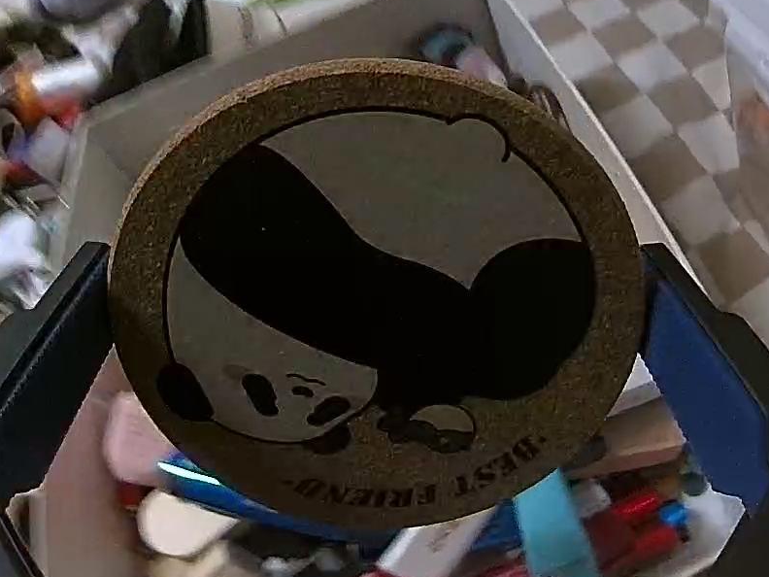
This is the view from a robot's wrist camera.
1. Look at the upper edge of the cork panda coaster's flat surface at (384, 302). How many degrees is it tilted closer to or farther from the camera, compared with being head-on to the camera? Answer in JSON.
{"direction": "closer", "degrees": 24}
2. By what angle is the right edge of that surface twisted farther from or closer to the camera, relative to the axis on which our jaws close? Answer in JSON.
{"direction": "none", "degrees": 0}
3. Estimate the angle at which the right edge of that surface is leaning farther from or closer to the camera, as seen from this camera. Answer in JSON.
{"direction": "farther", "degrees": 1}
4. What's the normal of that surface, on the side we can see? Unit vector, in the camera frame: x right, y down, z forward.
(0.01, 0.39, -0.92)
